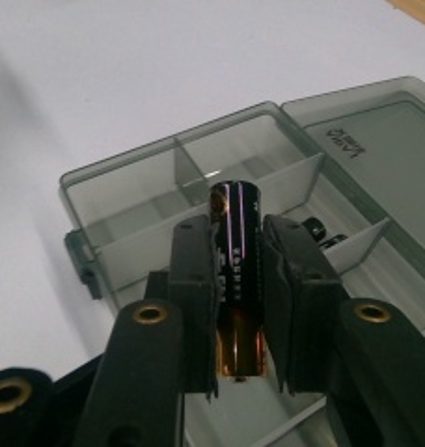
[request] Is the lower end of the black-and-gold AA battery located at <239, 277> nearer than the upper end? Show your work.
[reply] Ends: lower <246, 378>; upper <232, 181>
Axis, upper to lower (right, down, forward): (0.04, 0.93, -0.35)
Result: yes
